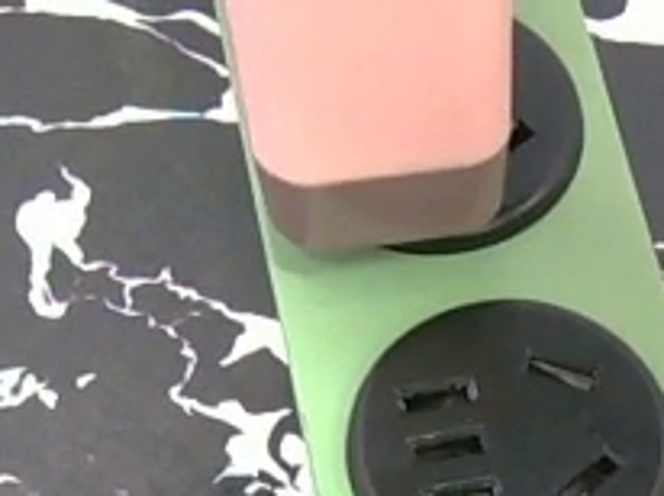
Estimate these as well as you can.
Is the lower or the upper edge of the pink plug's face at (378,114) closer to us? Upper.
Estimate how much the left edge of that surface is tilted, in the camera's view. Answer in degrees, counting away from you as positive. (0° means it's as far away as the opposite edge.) -7
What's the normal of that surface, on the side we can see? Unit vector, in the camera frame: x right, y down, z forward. (0.08, 0.70, -0.71)
